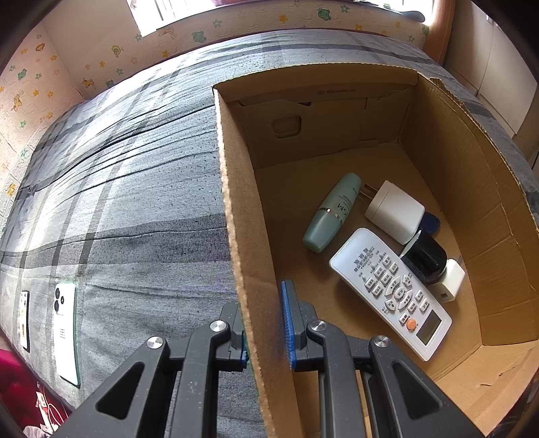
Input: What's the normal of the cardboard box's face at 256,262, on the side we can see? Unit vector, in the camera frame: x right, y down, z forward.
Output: [0.92, -0.34, -0.22]
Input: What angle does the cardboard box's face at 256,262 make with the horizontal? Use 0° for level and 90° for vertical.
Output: 77°.
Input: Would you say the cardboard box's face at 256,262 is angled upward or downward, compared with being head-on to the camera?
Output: Up.
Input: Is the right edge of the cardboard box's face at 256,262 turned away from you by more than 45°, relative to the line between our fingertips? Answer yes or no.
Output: Yes.
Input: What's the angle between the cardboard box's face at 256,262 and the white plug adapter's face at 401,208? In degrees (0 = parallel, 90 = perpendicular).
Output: 79°.
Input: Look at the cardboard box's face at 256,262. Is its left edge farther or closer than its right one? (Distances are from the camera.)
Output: Closer.
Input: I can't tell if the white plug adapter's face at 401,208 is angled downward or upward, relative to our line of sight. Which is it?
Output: Up.
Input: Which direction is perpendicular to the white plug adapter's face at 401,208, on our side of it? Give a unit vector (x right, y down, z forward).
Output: [-0.17, -0.46, -0.87]
